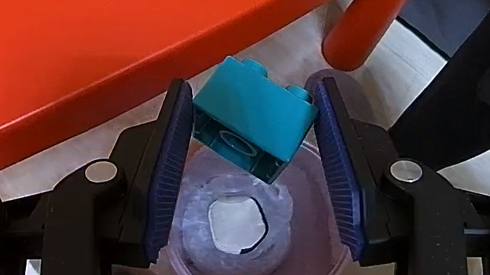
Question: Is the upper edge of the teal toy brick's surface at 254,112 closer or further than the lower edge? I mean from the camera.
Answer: further

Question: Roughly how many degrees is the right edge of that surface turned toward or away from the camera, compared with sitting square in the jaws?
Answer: away by 6°

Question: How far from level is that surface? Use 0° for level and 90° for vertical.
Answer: 4°

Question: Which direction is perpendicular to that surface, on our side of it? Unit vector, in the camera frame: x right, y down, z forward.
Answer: (0.11, -0.23, -0.97)

